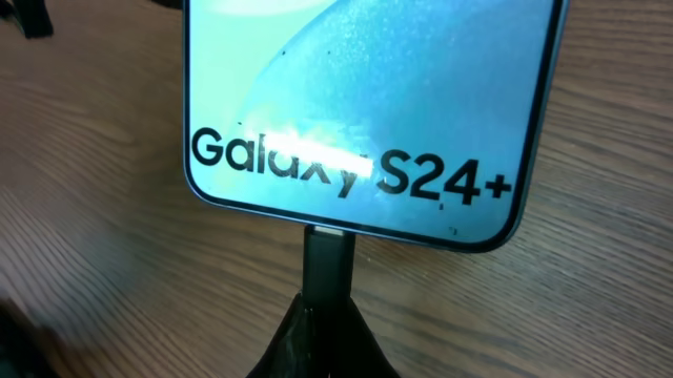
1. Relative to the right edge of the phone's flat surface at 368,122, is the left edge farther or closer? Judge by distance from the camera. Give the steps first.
Normal (right, down, forward): [-0.24, 0.17, -0.96]
Result: Farther.
